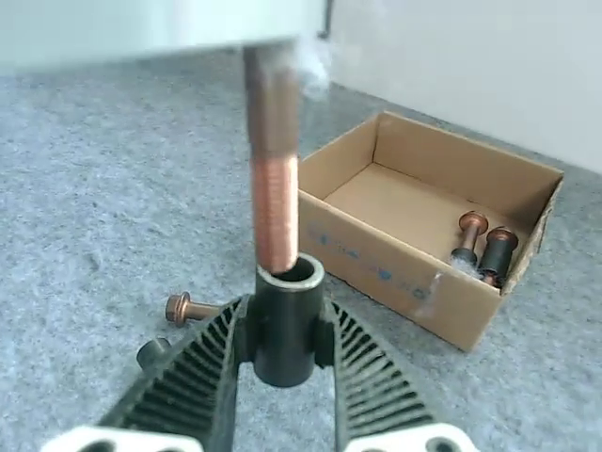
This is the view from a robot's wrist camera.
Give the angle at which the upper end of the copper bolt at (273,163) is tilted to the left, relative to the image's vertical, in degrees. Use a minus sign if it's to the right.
2
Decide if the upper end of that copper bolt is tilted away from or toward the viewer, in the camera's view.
toward
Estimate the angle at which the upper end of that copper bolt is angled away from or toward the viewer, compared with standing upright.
1 deg toward
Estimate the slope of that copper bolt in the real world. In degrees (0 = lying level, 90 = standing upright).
89 deg
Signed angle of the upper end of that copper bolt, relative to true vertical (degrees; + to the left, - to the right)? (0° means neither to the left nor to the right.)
1
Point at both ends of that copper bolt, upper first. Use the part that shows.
(268,43) and (278,273)
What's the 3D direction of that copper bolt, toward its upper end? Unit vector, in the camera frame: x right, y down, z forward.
[0.01, -0.77, -0.64]
